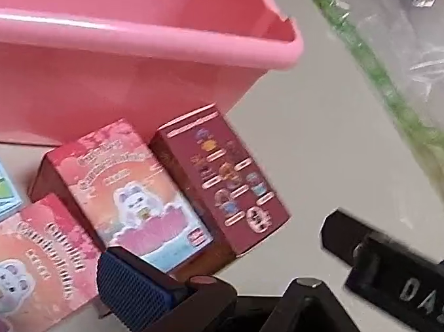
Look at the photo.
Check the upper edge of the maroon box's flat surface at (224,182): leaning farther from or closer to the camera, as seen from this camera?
Farther from the camera.
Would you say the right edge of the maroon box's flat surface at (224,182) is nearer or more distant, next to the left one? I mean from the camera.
More distant.
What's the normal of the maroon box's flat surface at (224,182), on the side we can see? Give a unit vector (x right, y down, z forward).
x=0.47, y=-0.48, z=-0.74
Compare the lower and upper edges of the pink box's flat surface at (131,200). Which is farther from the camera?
The upper edge.
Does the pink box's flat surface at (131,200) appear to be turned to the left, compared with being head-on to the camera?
No.
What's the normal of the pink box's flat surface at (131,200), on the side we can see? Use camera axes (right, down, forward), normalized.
x=0.48, y=-0.50, z=-0.72
